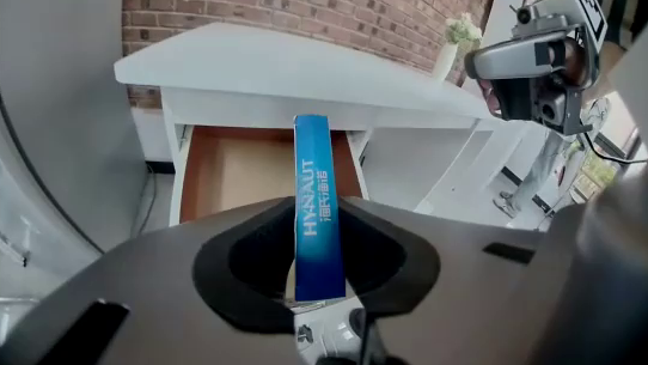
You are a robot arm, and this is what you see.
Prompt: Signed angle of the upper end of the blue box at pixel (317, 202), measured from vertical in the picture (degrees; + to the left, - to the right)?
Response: 4

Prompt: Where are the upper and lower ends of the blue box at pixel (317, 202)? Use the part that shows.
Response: (311, 115) and (323, 299)

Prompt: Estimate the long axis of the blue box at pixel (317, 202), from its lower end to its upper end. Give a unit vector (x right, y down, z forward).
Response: [-0.08, -0.99, 0.12]

